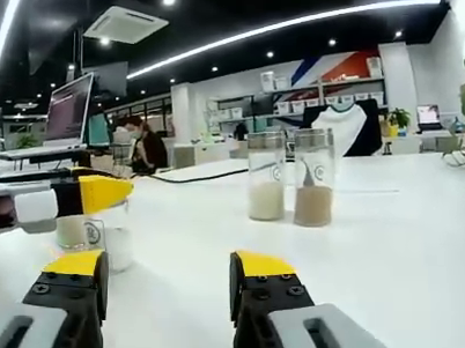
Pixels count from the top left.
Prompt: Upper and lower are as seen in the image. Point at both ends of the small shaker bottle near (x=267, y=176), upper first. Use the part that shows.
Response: (x=268, y=132) and (x=264, y=220)

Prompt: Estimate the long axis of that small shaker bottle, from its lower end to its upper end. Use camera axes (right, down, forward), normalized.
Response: x=0.02, y=-0.99, z=-0.17

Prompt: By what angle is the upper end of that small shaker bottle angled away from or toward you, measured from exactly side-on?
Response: 10 degrees toward me

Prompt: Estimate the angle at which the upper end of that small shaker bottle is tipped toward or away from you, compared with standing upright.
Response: 0 degrees

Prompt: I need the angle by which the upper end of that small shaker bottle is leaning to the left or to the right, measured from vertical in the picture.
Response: 2 degrees to the right

